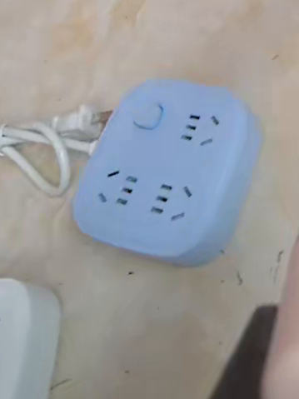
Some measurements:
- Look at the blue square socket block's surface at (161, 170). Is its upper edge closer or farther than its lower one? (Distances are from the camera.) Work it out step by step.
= Normal (right, down, forward): x=-0.51, y=-0.29, z=-0.81
Result: Farther.
